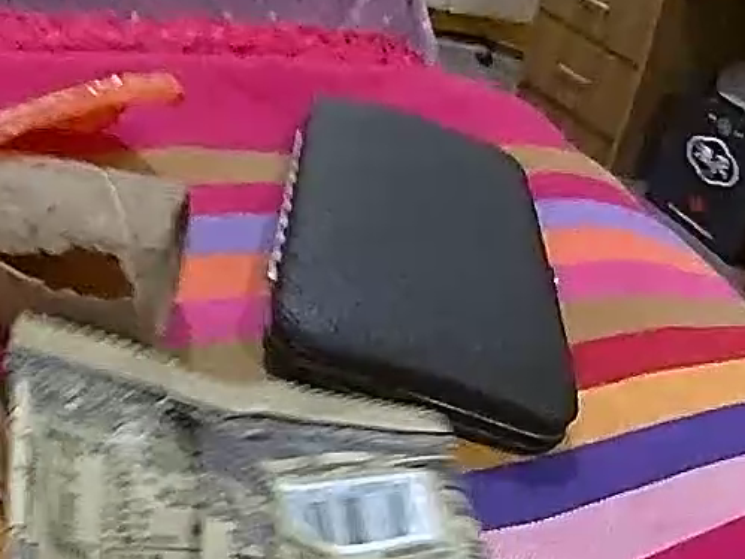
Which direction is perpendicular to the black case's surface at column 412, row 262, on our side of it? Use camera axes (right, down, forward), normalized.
(0.31, -0.79, -0.53)

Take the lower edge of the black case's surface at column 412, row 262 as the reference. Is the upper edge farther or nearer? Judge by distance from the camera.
farther

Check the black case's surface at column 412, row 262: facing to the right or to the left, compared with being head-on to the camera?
right

